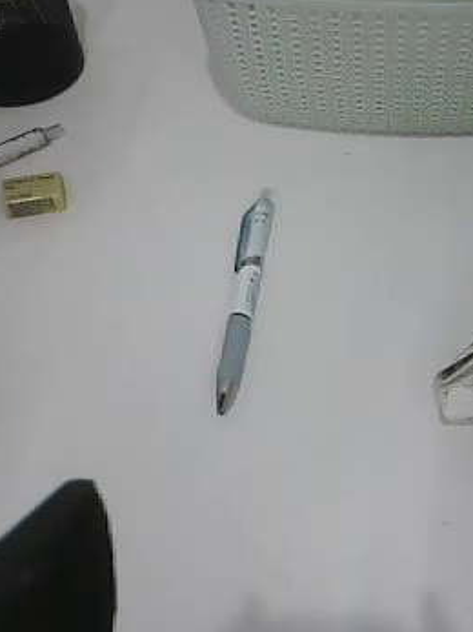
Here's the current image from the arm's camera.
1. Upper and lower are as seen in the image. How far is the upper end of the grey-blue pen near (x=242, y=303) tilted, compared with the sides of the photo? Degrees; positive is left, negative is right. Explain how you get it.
Ends: upper (x=261, y=191); lower (x=223, y=415)
Result: -10
